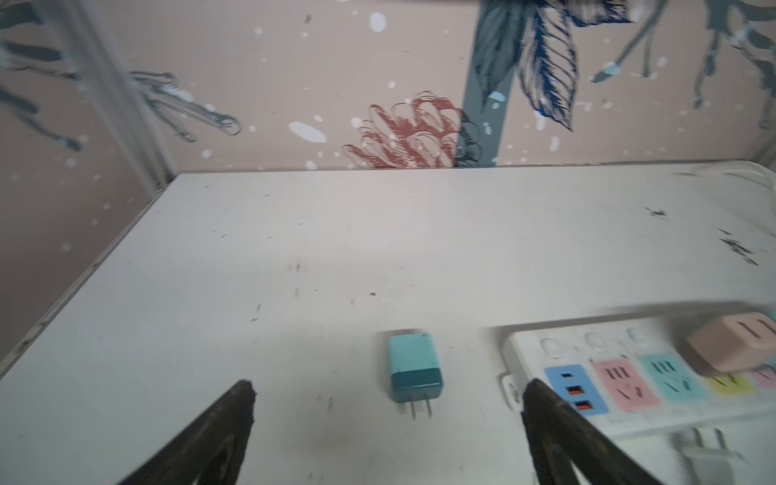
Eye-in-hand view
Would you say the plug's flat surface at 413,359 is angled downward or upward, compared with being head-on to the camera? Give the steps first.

Normal (right, down, forward): (-0.02, -0.75, -0.66)
Result: Up.

